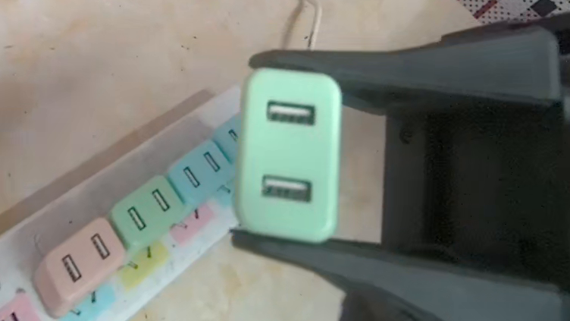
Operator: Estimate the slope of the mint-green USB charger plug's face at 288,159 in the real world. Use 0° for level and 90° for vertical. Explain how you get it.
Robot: Normal (right, down, forward): [0.06, -0.05, -1.00]
Up: [0.48, -0.39, -0.79]
Result: 34°
